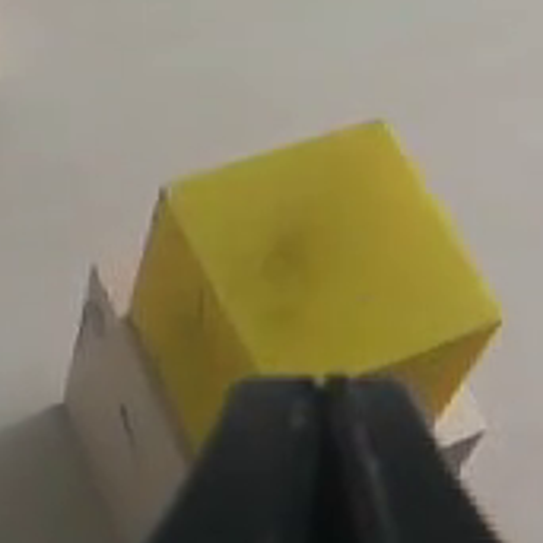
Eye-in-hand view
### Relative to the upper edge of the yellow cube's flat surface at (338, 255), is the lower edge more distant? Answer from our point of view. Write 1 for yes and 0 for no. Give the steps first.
Normal (right, down, forward): [0.19, -0.53, -0.83]
Result: 0

